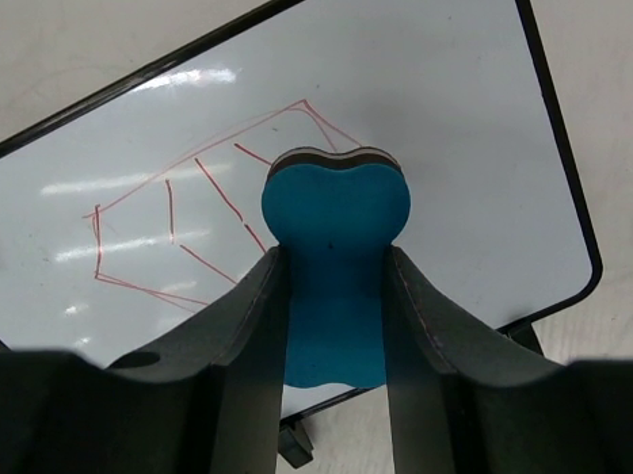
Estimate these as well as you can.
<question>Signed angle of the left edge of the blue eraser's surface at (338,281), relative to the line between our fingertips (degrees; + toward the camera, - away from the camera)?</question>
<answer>5</answer>
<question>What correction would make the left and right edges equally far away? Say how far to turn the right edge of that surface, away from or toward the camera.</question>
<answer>Turn it toward the camera by 6 degrees</answer>
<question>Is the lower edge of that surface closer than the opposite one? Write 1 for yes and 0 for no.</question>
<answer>0</answer>
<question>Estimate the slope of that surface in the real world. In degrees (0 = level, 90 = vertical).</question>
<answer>36 degrees</answer>
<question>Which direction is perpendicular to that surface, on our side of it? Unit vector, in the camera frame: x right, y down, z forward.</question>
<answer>x=0.05, y=0.46, z=-0.89</answer>
